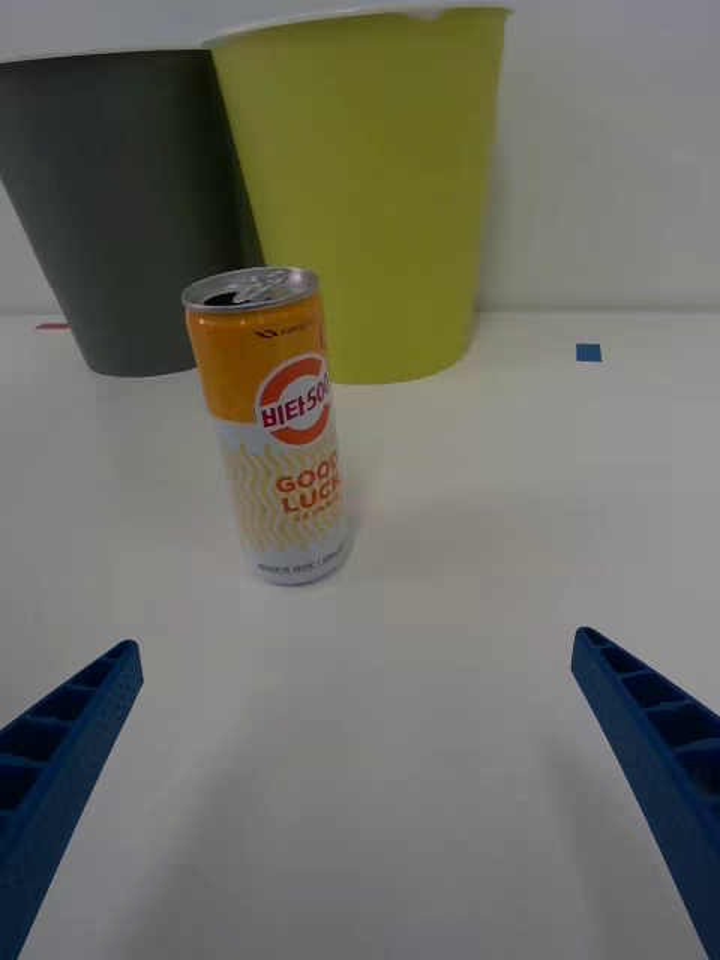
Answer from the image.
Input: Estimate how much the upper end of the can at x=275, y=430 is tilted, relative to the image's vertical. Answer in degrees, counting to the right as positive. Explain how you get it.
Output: Ends: upper x=247, y=269; lower x=302, y=582
Result: -10
